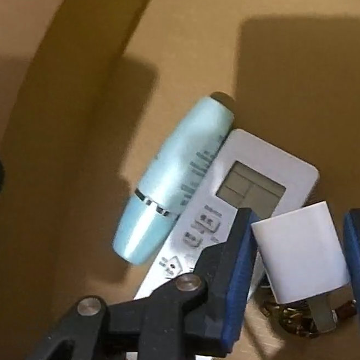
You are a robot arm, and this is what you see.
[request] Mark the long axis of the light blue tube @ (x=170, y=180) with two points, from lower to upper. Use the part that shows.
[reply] (x=126, y=260) and (x=219, y=103)
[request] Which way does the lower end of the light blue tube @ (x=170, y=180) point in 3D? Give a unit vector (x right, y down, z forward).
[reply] x=-0.53, y=0.85, z=0.05
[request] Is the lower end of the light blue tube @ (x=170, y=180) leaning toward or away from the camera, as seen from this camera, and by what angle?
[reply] away from the camera by 4 degrees
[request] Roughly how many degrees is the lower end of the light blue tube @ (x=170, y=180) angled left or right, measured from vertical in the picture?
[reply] left by 31 degrees
